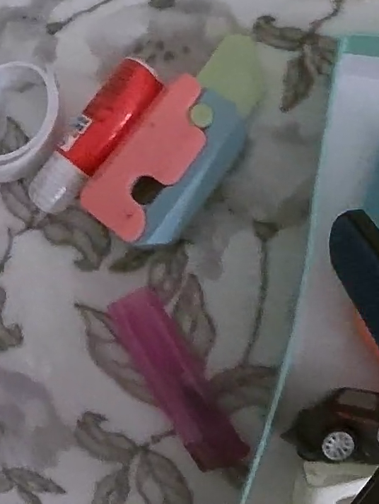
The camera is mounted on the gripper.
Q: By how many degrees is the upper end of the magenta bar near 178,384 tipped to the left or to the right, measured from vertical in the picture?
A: left by 30 degrees
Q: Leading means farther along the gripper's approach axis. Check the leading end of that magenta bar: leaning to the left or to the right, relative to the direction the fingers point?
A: left
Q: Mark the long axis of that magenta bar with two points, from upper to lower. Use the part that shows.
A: 128,293 and 231,470
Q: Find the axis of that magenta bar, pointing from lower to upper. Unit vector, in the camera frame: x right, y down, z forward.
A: (-0.48, -0.87, 0.12)
